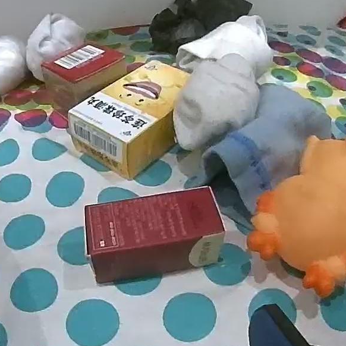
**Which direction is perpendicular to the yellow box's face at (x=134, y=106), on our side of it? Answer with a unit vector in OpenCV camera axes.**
(0.05, -0.70, -0.72)

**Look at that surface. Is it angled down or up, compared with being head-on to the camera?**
up

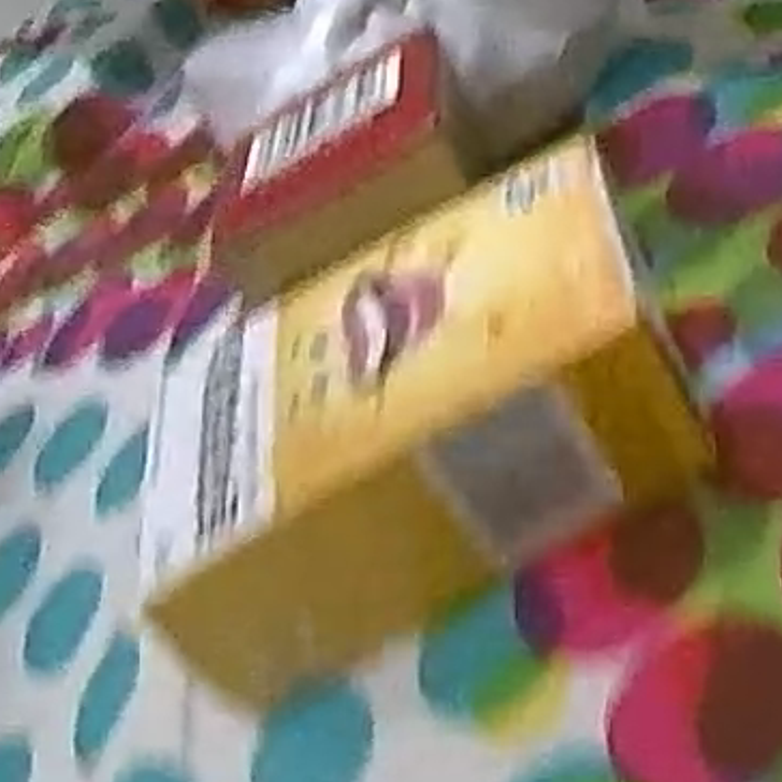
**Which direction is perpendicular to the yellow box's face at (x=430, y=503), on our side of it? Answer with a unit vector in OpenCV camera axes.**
(0.06, 0.58, -0.81)

